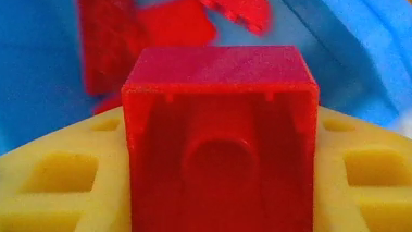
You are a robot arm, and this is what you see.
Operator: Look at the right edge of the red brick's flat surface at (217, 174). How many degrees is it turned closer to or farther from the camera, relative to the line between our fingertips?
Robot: closer by 1°
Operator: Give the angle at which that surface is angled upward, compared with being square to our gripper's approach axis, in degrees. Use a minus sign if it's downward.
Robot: 26
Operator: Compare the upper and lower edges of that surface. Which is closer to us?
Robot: upper
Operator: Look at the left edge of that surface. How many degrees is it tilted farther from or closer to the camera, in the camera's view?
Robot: farther by 1°
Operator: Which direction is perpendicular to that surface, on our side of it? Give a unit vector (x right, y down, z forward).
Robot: [-0.04, 0.32, -0.95]
